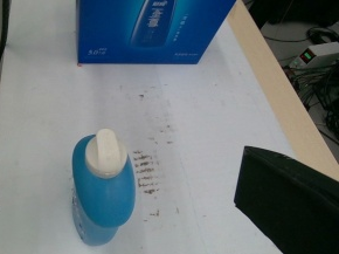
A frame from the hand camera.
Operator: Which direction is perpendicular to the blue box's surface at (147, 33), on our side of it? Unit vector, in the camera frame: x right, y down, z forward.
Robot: (0.20, 0.86, -0.47)
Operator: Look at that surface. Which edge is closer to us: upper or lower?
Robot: the upper edge
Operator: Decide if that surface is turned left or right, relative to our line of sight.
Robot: right
